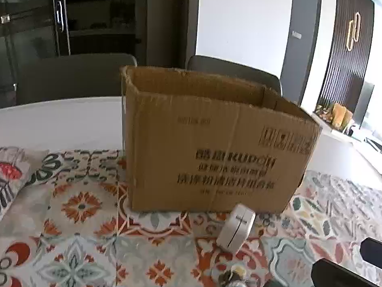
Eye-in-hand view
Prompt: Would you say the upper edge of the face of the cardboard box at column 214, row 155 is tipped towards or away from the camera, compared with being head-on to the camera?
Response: towards the camera

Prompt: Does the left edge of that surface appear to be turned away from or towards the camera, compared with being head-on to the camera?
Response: towards the camera

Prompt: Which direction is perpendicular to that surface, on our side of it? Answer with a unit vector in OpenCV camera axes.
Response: x=0.24, y=0.49, z=-0.84

